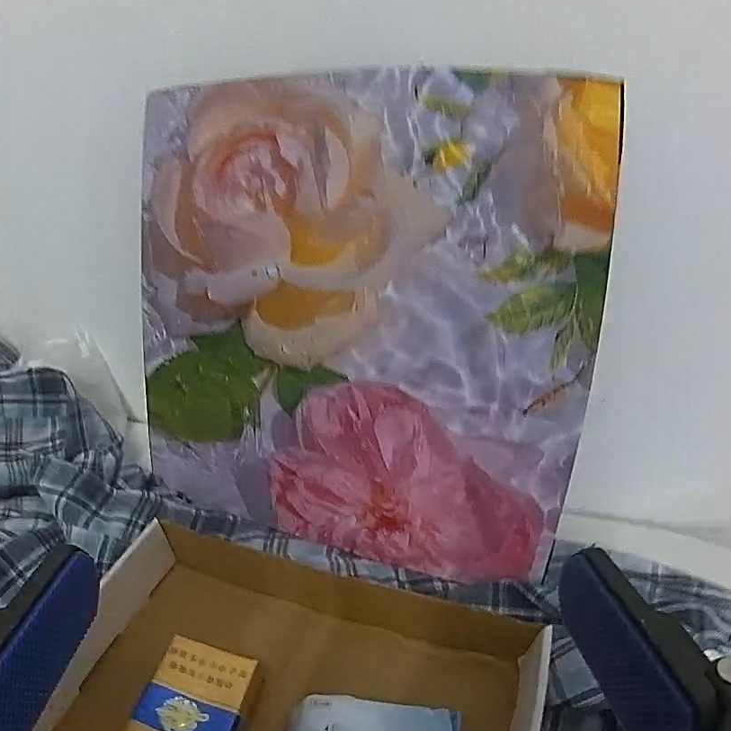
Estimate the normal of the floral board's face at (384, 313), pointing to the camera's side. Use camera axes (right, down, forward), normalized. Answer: x=-0.37, y=0.23, z=-0.90
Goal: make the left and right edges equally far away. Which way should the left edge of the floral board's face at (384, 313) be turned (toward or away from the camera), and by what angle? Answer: turn it 20 degrees toward the camera
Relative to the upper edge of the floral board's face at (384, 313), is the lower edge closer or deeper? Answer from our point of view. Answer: deeper
